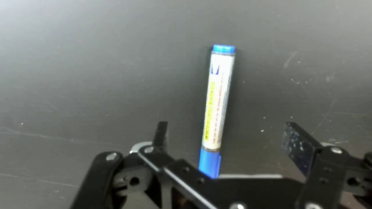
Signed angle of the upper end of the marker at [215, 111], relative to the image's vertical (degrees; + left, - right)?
-7
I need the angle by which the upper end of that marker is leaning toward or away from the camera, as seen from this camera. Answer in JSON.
{"direction": "toward", "degrees": 25}
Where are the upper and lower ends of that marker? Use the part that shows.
[223, 45] and [207, 177]
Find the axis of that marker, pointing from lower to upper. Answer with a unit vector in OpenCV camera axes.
[0.06, -0.93, -0.36]
